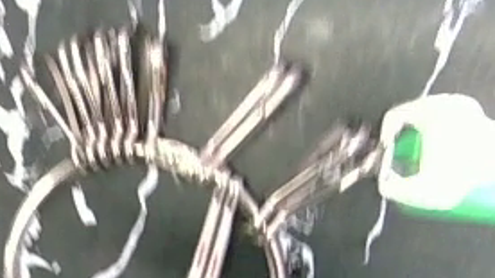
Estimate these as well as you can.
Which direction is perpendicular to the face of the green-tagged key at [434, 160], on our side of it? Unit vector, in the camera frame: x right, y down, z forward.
(-0.12, 0.03, -0.99)
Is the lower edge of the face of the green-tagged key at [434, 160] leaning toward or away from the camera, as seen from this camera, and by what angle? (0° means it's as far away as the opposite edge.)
4° away from the camera.
